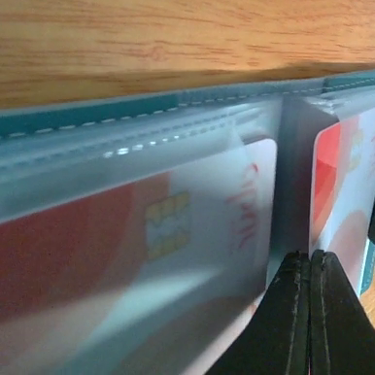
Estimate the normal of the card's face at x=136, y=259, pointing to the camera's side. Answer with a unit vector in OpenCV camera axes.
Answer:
x=0.50, y=0.35, z=-0.79
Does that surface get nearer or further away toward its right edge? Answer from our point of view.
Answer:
further away
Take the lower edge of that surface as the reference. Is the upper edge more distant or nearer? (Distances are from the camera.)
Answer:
nearer
